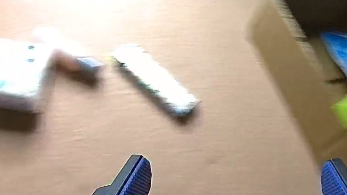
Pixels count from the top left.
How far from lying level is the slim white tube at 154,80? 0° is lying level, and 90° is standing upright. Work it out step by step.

Ends: right 191,114; left 117,45
Axis, left to right (right, down, forward): x=0.72, y=0.64, z=-0.28
Up: x=0.15, y=-0.47, z=-0.87
Result: 3 deg

